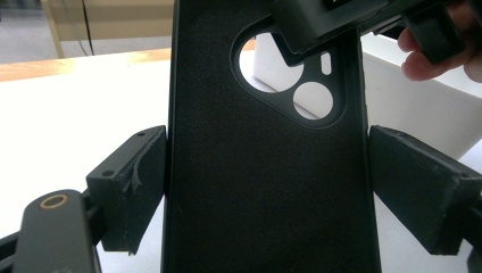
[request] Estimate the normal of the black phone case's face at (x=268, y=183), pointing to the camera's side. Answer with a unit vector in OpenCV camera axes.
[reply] [0.03, -0.33, -0.94]
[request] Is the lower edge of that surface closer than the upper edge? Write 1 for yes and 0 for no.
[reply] 1
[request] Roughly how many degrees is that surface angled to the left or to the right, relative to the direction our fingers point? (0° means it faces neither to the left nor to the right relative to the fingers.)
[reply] right by 2°
